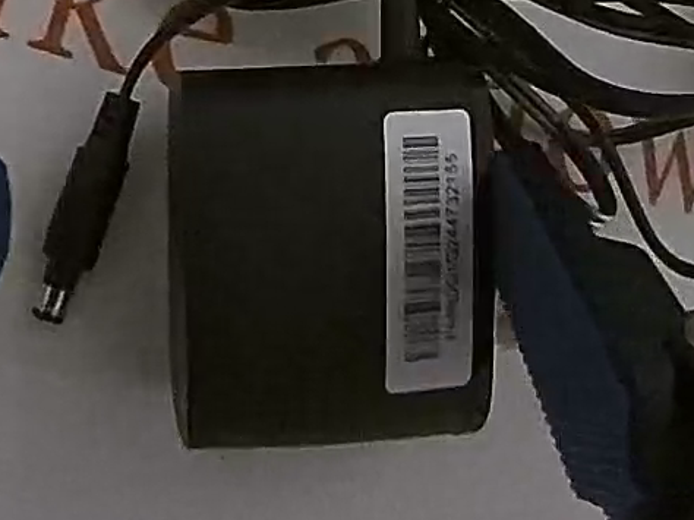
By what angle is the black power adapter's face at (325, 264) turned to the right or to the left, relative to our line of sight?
7° right
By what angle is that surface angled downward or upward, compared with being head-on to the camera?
8° down
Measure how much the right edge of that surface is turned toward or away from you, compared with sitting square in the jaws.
1° away
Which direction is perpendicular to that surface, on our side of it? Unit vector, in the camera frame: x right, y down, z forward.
[0.14, 0.13, -0.98]
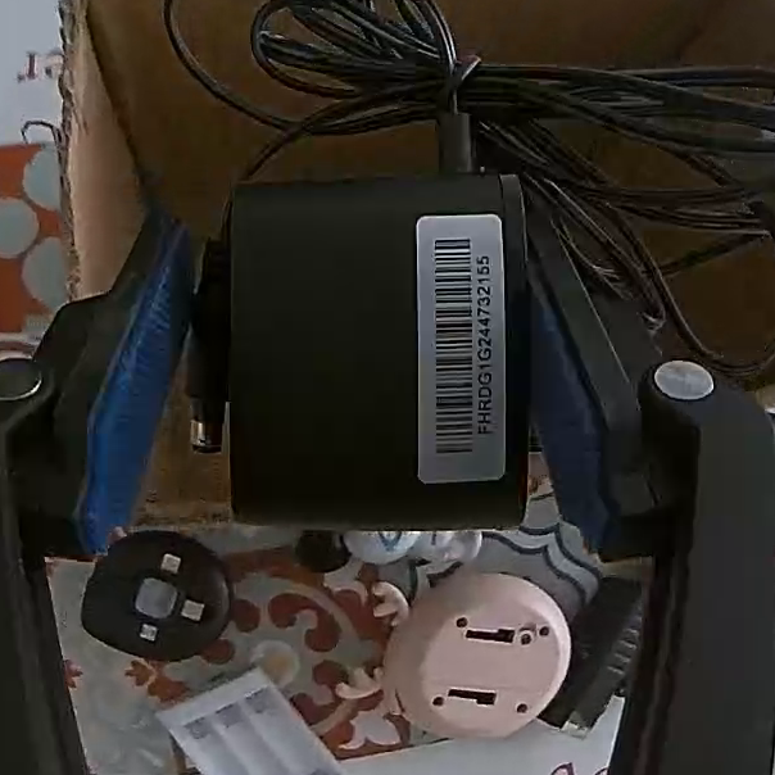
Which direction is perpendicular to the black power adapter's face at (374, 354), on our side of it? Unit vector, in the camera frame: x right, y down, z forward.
[-0.02, 0.07, -1.00]
